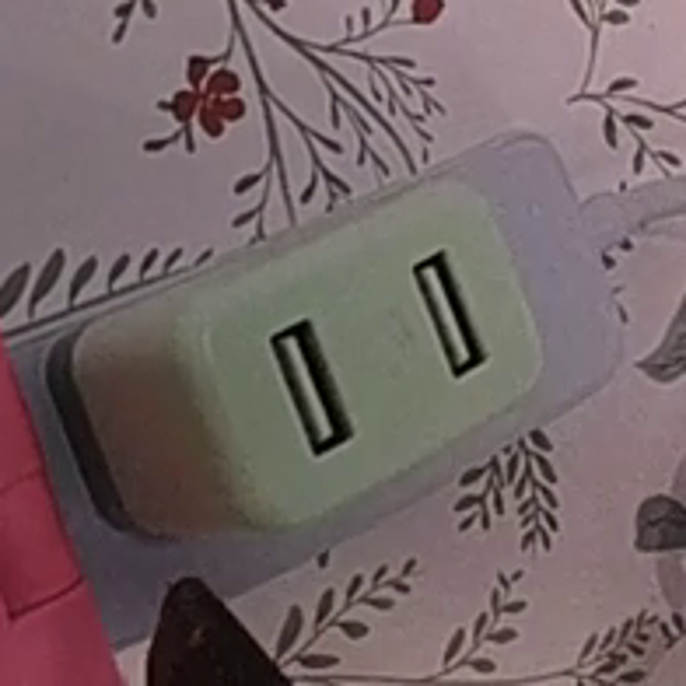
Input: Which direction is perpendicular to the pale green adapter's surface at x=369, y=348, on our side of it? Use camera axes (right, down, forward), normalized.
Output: (0.49, -0.12, -0.87)
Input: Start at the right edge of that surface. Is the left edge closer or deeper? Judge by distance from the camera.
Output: closer
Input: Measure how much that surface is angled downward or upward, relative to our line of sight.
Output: up by 8°
